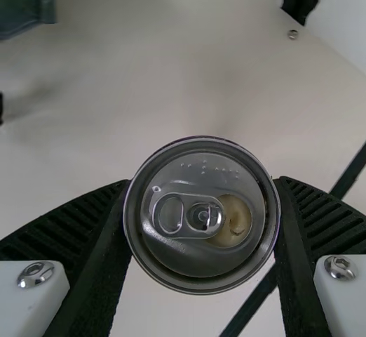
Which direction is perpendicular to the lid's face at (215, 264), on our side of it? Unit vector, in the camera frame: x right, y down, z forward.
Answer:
(-0.13, -0.14, -0.98)
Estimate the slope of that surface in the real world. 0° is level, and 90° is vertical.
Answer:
5°
